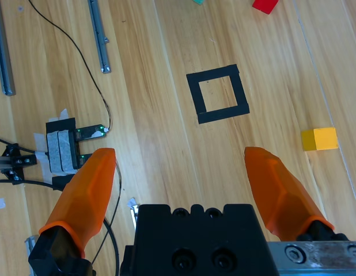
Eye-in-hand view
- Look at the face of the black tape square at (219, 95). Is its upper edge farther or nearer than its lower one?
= farther
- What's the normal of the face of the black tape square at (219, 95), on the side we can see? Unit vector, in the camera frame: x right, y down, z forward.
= x=0.05, y=-0.13, z=-0.99
